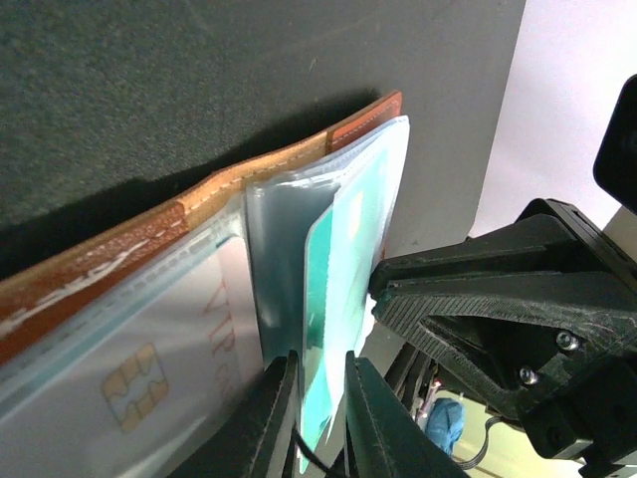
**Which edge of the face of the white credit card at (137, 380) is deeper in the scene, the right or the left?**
right

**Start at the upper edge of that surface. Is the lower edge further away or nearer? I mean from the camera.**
further away

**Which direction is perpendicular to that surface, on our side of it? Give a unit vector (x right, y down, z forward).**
x=0.86, y=0.25, z=-0.44

